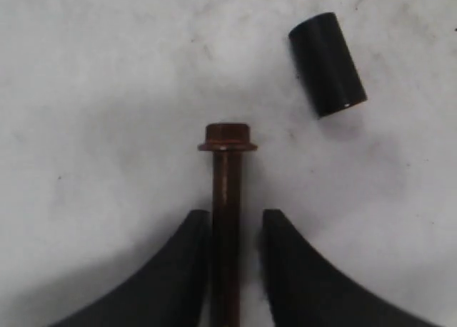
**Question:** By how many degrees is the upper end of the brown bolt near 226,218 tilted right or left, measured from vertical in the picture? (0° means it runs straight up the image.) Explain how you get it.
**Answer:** Ends: upper 227,123; lower 225,326
Result: Right by 1 deg.

